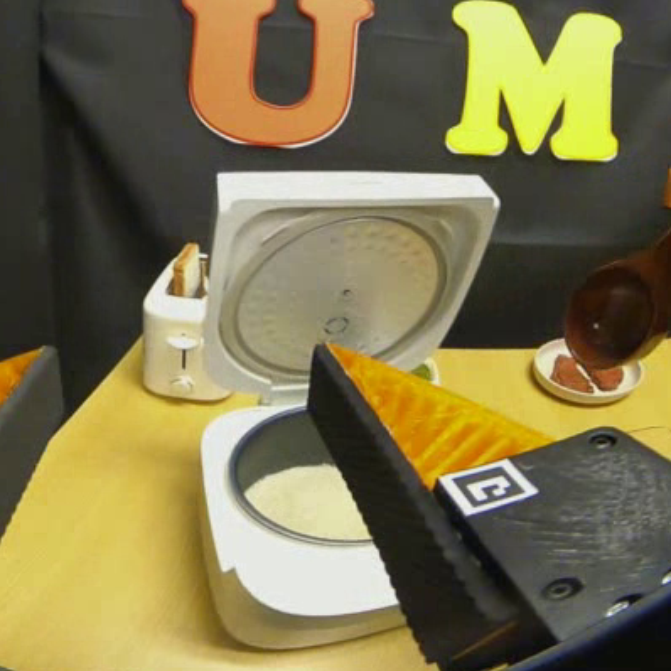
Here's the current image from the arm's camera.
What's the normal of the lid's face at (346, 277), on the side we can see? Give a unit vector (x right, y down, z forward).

[0.29, 0.70, -0.65]

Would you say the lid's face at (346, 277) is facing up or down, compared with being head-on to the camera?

Down

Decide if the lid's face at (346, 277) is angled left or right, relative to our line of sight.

Right

